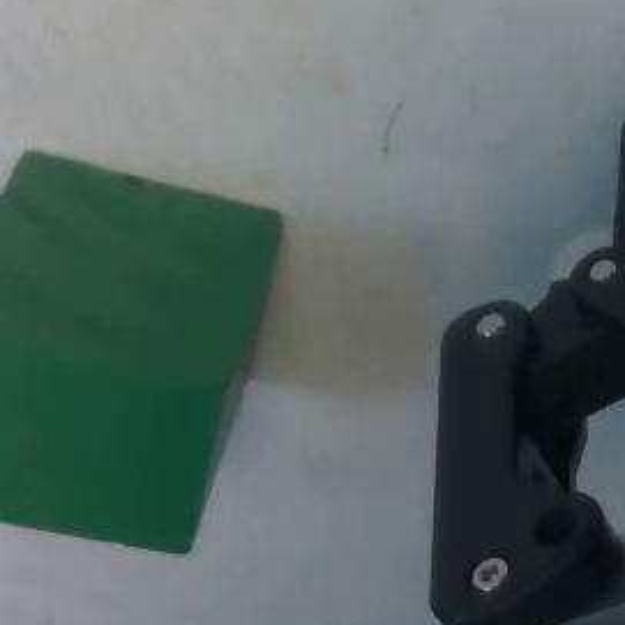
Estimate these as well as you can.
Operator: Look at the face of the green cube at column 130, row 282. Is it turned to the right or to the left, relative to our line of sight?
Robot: right
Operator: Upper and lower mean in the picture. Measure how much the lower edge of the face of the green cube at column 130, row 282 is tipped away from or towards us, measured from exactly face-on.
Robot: towards by 45°
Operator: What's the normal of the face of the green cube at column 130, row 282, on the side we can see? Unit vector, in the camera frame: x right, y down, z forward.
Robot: x=0.18, y=-0.69, z=-0.70
